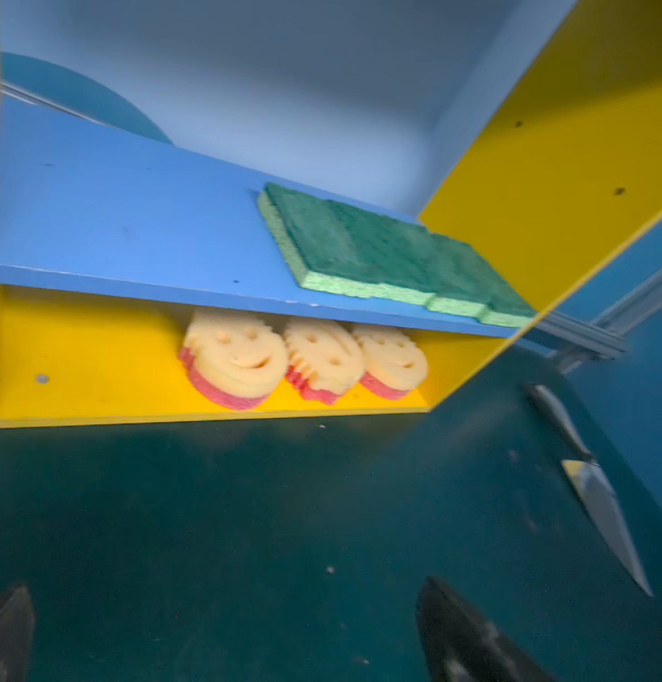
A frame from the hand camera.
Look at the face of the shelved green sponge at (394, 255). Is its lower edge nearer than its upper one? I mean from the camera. yes
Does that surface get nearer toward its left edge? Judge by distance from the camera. yes
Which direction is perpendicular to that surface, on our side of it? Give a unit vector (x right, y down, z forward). [0.52, -0.66, -0.54]
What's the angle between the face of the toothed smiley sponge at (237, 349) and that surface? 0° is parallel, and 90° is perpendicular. 6 degrees
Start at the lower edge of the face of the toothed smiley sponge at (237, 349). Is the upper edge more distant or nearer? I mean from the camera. more distant
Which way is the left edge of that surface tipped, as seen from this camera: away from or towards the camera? towards
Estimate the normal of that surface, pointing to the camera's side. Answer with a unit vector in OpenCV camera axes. [0.55, -0.58, -0.60]
